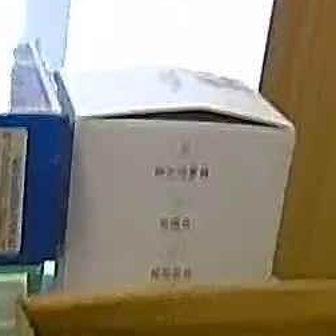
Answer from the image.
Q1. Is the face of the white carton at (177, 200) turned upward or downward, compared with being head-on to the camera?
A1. Down

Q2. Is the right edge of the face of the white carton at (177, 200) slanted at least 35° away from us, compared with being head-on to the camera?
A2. No

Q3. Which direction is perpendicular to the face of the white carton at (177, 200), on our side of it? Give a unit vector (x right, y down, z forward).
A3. [0.24, 0.29, -0.93]

